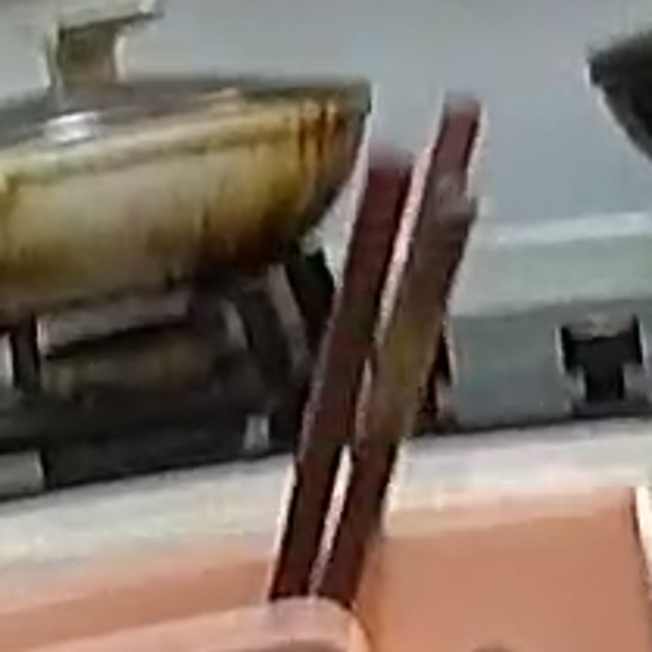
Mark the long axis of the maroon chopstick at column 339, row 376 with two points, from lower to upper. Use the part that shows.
column 286, row 604 and column 394, row 152
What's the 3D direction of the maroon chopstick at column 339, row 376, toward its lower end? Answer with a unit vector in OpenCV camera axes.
[-0.21, 0.95, 0.23]
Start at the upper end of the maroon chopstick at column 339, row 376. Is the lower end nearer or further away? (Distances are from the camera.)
Further away
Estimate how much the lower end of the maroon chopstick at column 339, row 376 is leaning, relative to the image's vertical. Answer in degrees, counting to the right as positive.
-13
